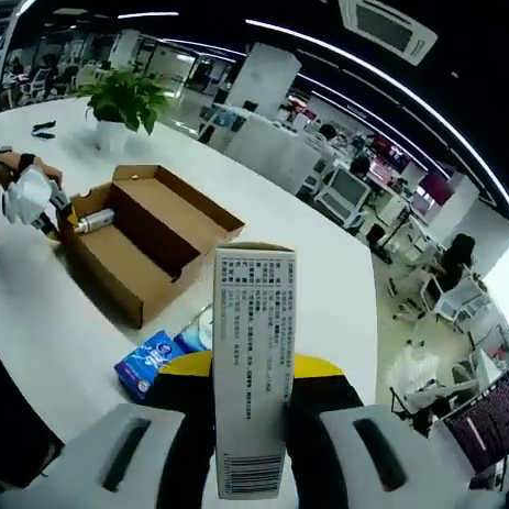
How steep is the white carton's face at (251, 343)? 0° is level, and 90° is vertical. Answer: 41°
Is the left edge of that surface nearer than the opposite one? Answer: Yes
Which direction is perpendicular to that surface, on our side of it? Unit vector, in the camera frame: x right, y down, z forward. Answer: (0.18, -0.15, -0.97)
